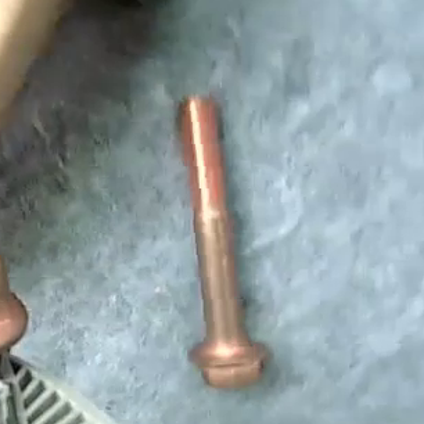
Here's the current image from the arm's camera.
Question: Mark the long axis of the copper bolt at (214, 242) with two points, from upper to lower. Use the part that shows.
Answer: (196, 96) and (233, 387)

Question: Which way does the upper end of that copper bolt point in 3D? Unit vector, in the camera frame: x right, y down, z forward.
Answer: (-0.13, -0.99, -0.07)

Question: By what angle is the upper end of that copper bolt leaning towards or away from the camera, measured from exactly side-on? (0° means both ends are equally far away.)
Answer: towards by 7°

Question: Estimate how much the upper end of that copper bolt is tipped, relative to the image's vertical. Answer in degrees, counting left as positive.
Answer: 7

